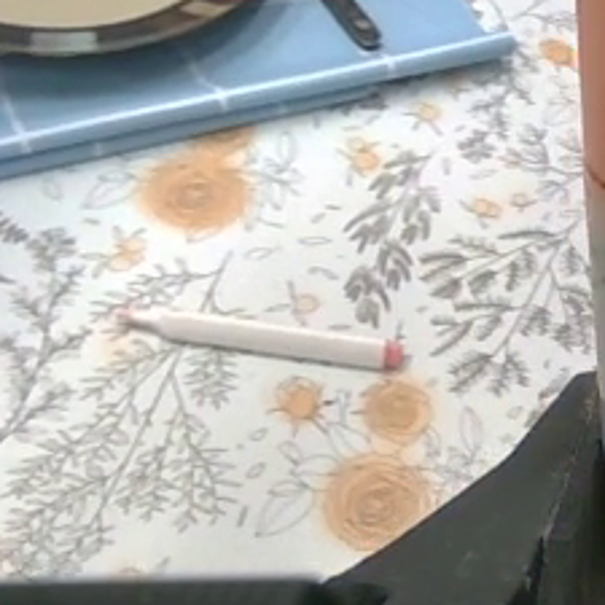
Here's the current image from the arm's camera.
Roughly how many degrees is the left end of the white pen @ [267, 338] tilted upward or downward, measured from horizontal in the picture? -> 8 degrees up
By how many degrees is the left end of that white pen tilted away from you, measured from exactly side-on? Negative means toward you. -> 5
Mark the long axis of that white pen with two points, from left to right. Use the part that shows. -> [119, 318] and [404, 357]
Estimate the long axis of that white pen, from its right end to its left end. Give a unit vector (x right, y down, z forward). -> [-0.99, -0.15, 0.07]
